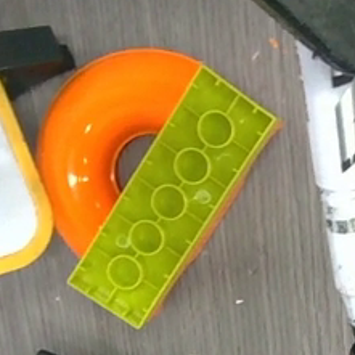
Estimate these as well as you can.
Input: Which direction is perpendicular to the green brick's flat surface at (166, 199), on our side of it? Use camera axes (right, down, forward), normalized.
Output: (-0.25, 0.01, -0.97)
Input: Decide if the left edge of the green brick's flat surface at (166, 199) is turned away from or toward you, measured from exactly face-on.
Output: Away from me.
